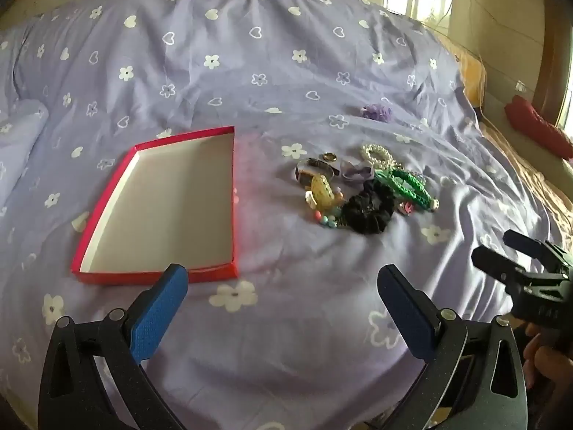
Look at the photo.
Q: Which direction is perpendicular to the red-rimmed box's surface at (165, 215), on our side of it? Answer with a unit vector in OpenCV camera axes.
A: [0.01, -0.70, -0.72]
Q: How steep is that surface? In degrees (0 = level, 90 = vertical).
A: 5°
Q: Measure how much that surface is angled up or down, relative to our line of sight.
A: 48° up
